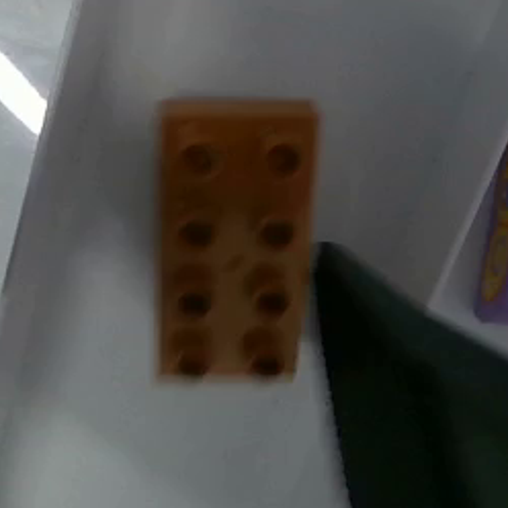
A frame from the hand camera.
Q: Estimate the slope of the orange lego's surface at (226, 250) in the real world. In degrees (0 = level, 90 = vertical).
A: 3 degrees
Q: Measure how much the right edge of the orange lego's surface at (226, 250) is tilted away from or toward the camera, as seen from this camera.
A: 3 degrees toward
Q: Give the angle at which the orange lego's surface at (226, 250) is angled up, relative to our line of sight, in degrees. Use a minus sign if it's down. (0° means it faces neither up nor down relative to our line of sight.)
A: -22
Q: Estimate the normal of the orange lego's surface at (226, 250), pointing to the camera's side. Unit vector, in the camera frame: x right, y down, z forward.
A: x=-0.01, y=0.37, z=-0.93
